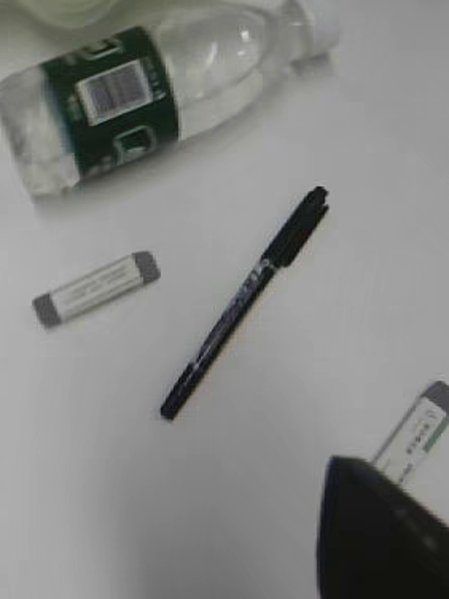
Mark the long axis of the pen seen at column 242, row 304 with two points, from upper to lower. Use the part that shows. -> column 324, row 189 and column 162, row 415
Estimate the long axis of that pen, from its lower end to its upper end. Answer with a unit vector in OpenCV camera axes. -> x=0.57, y=-0.80, z=0.21
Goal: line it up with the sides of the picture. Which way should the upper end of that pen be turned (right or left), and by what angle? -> turn it left by 36°
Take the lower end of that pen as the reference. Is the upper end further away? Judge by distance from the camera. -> yes
